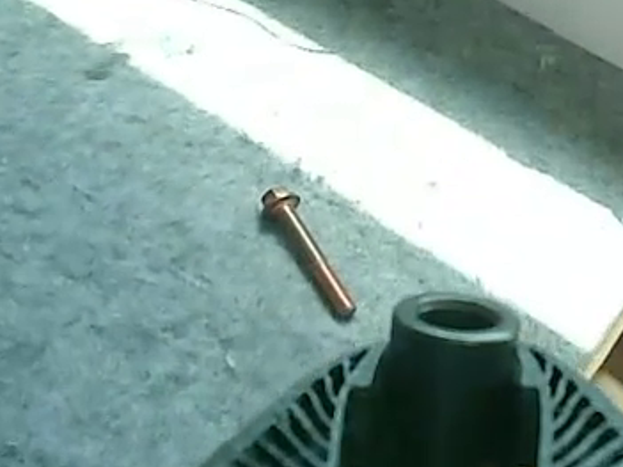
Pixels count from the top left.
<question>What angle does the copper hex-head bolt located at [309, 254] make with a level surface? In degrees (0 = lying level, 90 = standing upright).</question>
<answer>5 degrees.</answer>
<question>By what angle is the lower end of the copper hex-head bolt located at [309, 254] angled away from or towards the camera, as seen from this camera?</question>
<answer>Towards the camera by 21 degrees.</answer>
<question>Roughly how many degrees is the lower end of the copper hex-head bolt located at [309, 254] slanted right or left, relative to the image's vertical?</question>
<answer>Right by 32 degrees.</answer>
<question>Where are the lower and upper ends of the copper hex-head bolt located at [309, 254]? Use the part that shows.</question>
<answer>[349, 318] and [269, 188]</answer>
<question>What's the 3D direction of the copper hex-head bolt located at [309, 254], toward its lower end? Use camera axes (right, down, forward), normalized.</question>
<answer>[0.48, 0.79, -0.38]</answer>
